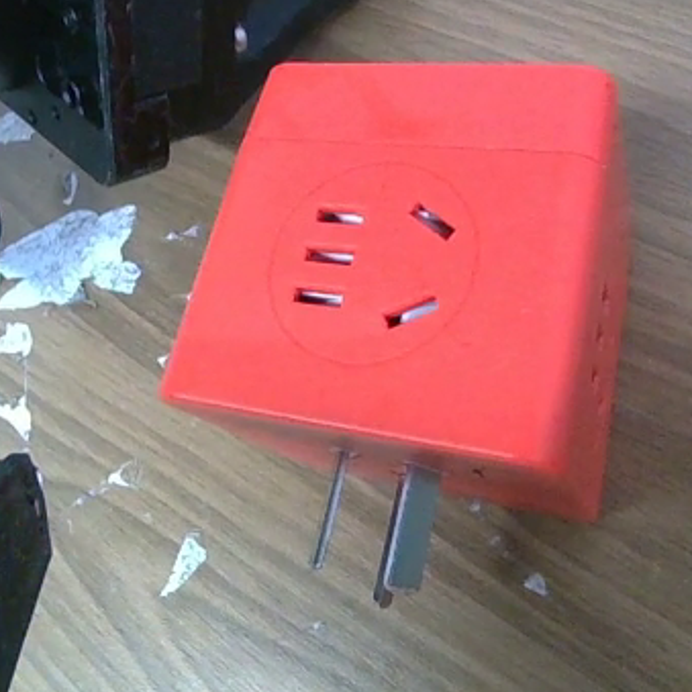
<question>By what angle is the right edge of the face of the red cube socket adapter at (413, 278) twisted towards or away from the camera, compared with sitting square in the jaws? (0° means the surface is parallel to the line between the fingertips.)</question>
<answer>Towards by 15 degrees</answer>
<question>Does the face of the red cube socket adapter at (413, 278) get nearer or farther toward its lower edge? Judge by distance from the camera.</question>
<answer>Nearer</answer>
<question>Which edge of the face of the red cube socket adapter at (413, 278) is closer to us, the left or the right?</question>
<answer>Right</answer>
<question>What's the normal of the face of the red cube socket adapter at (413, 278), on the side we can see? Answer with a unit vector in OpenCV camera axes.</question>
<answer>[-0.33, -0.29, -0.90]</answer>
